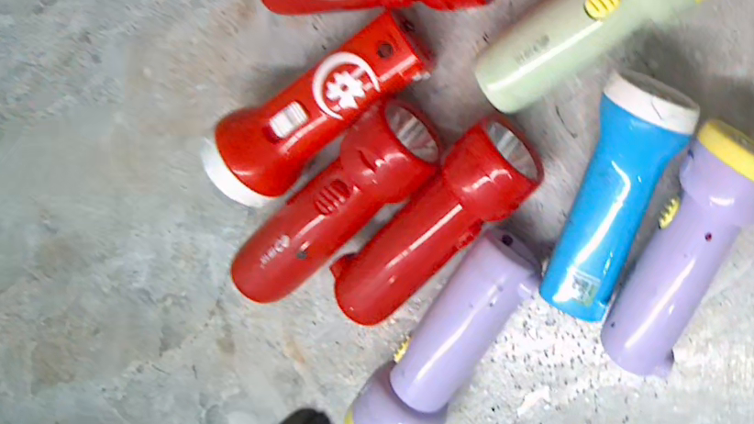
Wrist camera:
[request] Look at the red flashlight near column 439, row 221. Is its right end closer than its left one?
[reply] Yes
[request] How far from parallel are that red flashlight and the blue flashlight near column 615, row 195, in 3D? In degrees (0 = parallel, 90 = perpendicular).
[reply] 26 deg
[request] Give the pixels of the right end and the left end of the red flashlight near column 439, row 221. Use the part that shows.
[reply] column 522, row 138 and column 345, row 314
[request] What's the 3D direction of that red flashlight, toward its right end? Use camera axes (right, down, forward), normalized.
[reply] [0.61, -0.61, -0.50]
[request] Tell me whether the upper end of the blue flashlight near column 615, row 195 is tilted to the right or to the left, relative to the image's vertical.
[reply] Right
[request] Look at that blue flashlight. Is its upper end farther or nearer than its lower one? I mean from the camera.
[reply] Nearer
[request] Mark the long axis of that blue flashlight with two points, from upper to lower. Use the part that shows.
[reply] column 658, row 81 and column 569, row 314
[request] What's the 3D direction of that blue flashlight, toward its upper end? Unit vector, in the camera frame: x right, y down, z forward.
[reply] [0.23, -0.85, -0.48]
